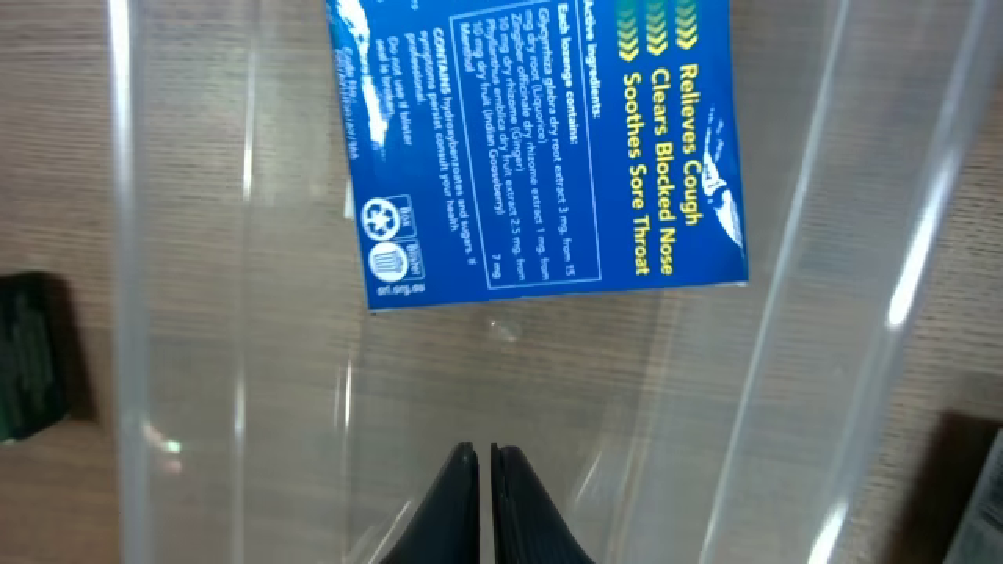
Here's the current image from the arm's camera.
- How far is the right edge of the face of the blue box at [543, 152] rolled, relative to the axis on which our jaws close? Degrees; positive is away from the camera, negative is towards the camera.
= -8
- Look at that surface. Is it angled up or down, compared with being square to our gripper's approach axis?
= up
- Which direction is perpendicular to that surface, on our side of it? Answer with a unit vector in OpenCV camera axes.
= [-0.14, 0.25, -0.96]
